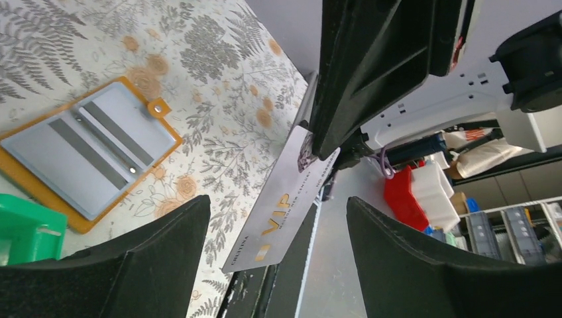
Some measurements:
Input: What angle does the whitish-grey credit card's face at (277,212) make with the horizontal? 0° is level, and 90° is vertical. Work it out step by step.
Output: Normal (right, down, forward): (0.61, 0.37, -0.71)
Up: (0.73, -0.34, -0.60)
Result: 42 deg.
